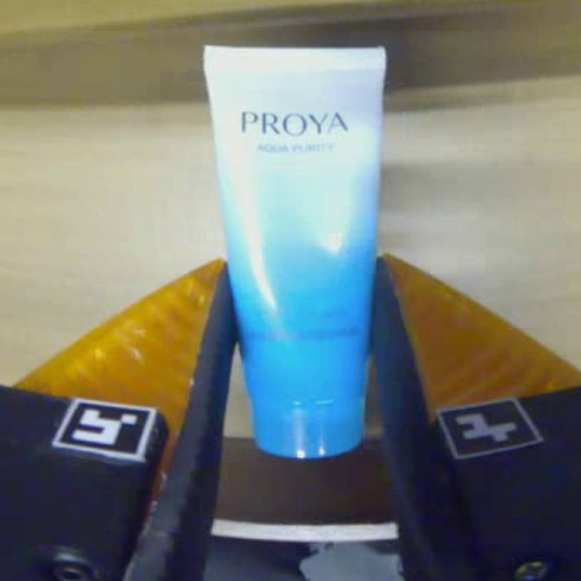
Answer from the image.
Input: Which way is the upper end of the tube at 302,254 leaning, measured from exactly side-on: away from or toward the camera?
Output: Toward the camera.
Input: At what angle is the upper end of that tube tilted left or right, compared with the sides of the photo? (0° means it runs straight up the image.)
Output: 3 degrees left.
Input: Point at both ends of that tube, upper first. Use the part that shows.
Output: 293,44 and 314,457
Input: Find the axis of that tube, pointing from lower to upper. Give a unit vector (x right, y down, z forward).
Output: [-0.04, -0.92, -0.40]
